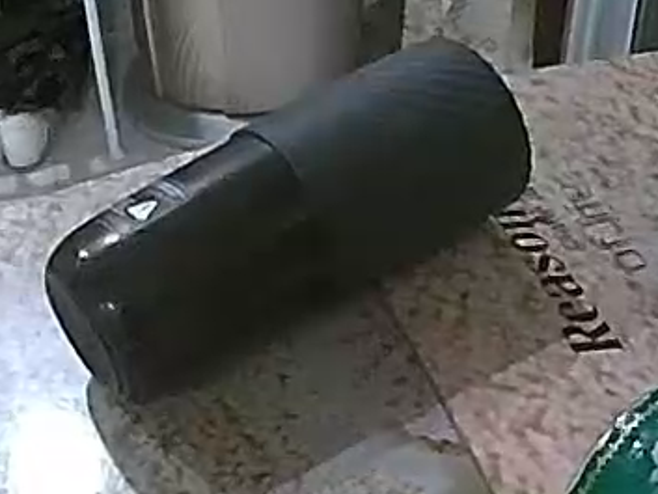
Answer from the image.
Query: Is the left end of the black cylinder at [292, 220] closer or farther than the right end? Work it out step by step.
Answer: Ends: left [79, 356]; right [512, 98]
Axis, right to left (right, down, forward): [-0.80, 0.49, -0.34]
Result: Closer
